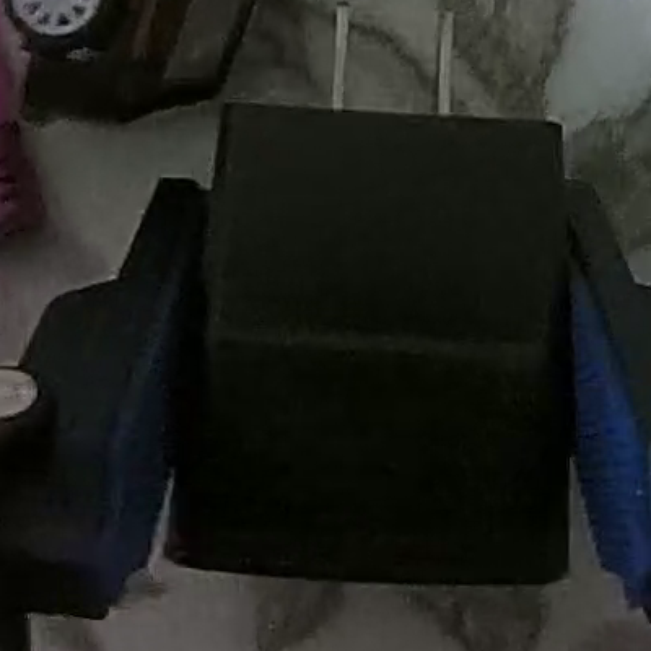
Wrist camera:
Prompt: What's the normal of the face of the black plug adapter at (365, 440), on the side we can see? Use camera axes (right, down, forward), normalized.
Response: x=-0.11, y=0.10, z=-0.99

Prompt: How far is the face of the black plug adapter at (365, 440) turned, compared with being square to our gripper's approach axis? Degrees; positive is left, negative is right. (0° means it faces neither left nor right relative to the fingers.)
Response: 5

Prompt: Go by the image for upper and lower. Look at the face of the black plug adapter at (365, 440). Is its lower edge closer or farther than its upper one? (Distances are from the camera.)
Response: farther

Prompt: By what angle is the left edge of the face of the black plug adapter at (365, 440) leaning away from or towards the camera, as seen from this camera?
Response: 4 degrees away

